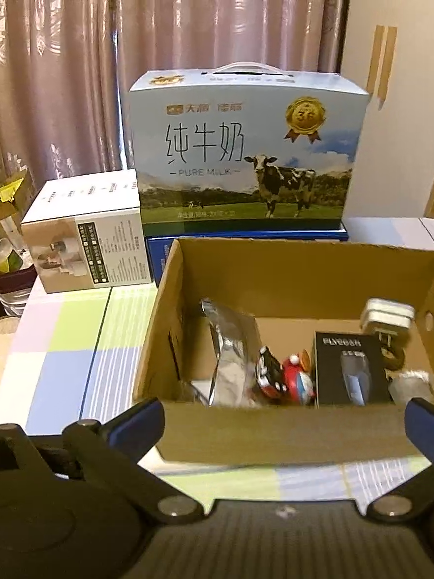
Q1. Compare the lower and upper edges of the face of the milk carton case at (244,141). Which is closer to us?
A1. The upper edge

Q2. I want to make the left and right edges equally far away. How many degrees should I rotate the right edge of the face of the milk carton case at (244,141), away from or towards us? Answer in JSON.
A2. {"turn": "towards", "degrees": 5}

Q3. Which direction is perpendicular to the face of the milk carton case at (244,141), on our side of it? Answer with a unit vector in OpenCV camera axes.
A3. [0.03, 0.66, -0.75]

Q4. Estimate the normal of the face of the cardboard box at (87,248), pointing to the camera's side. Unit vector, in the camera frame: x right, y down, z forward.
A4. [0.09, 0.66, -0.74]

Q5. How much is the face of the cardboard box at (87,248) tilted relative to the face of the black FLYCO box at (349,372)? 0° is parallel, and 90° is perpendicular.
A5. 90 degrees

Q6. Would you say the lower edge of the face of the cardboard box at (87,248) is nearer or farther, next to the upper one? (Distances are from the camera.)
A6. Farther

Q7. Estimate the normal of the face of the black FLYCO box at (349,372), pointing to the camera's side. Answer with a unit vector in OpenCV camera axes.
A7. [-0.06, -0.74, -0.67]

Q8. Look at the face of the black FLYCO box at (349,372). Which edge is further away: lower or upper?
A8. The upper edge

